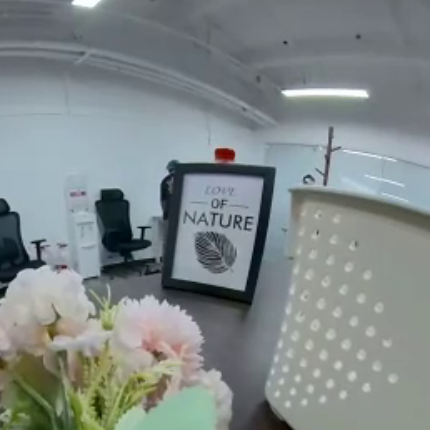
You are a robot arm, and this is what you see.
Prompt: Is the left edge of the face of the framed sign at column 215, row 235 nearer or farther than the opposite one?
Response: farther

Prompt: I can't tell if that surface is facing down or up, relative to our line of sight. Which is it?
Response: up

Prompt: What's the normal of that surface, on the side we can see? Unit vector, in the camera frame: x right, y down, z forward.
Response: (-0.22, -0.24, -0.95)

